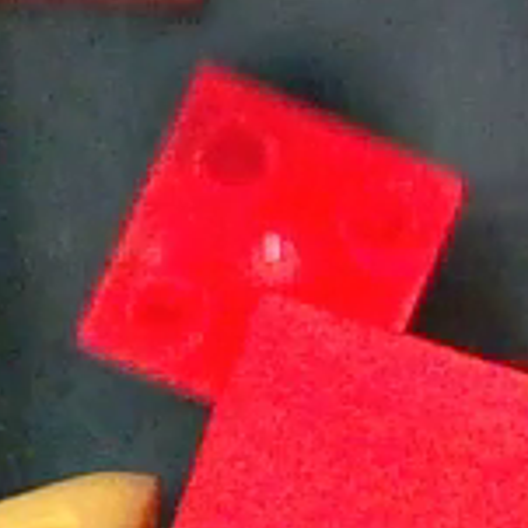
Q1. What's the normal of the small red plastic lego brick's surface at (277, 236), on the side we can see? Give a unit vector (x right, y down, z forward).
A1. [-0.02, 0.04, -1.00]

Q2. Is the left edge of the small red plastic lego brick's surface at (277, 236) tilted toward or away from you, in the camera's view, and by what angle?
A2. away by 1°

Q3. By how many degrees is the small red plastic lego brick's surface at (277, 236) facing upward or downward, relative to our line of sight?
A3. down by 1°

